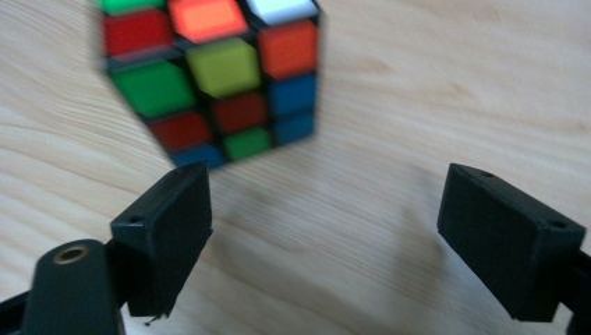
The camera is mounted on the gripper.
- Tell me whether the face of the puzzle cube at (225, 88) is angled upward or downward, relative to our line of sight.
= downward
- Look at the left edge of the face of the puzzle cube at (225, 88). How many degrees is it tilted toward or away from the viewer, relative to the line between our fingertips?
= toward the viewer by 22°
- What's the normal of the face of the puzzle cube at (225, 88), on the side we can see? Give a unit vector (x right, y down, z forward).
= x=0.37, y=0.81, z=-0.46
